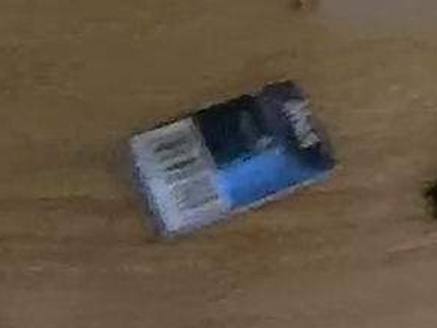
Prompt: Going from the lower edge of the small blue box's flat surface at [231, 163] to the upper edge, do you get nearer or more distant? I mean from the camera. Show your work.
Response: Normal (right, down, forward): (0.24, -0.25, -0.94)
Result: More distant

